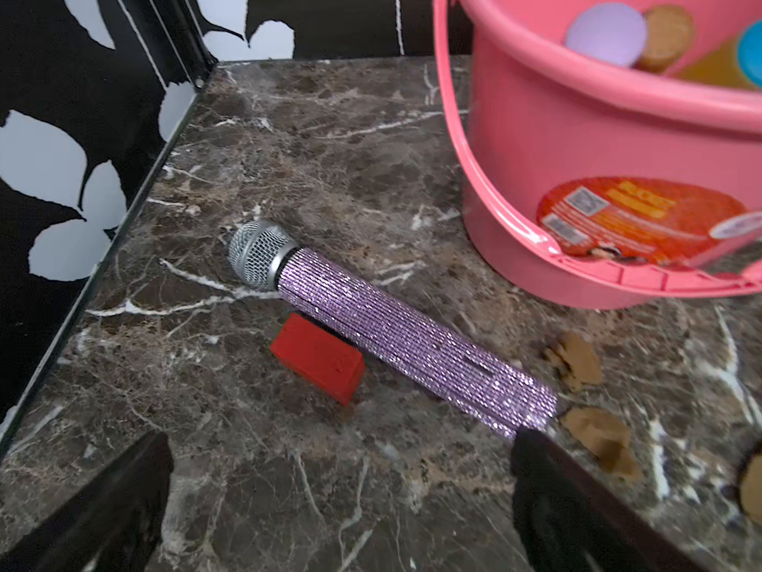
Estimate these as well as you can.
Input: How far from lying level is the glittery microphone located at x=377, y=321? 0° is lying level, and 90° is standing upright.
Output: 3 deg
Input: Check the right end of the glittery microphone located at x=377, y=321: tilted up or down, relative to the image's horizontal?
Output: Down
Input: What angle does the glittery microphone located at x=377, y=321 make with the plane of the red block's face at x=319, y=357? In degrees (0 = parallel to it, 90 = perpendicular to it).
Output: 2 deg
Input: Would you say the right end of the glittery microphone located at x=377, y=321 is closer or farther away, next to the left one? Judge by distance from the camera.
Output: Closer
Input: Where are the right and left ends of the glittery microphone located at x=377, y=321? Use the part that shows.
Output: x=548, y=426 and x=235, y=233
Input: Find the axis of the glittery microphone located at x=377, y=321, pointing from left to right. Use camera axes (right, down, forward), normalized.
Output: (0.86, 0.46, -0.21)
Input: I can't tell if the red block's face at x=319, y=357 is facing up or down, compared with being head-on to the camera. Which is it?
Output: Up
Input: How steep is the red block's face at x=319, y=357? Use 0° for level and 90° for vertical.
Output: 1 deg
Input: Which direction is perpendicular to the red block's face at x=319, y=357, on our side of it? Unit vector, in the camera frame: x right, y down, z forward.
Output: (-0.01, -0.45, -0.89)
